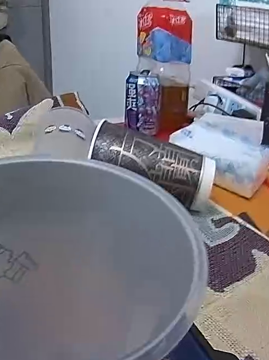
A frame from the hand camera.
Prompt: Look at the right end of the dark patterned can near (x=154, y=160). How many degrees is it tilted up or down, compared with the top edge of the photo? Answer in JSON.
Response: {"direction": "down", "degrees": 25}

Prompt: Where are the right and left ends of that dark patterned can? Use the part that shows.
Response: (x=213, y=189) and (x=93, y=134)

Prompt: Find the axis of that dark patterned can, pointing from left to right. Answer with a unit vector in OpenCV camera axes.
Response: x=0.91, y=0.41, z=-0.01

